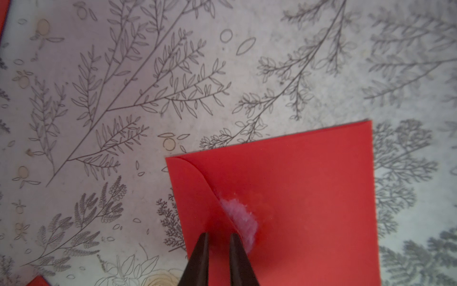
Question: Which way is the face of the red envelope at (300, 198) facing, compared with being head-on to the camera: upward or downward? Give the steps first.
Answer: Normal (right, down, forward): x=-0.06, y=0.14, z=-0.99
Result: down

